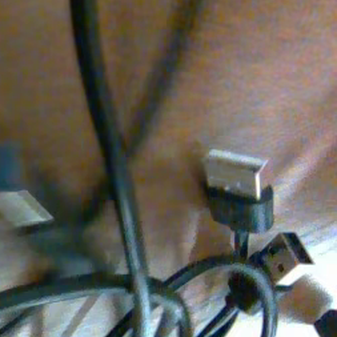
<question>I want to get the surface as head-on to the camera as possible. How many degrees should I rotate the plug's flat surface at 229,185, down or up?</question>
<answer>Turn it up by 40°</answer>
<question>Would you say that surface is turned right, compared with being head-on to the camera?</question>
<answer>No</answer>
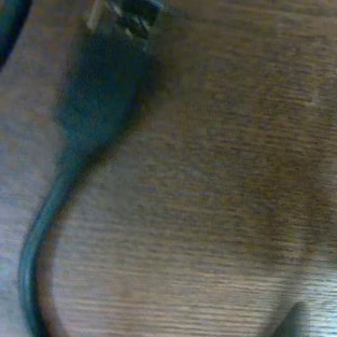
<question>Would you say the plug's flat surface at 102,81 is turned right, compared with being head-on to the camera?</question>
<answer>No</answer>
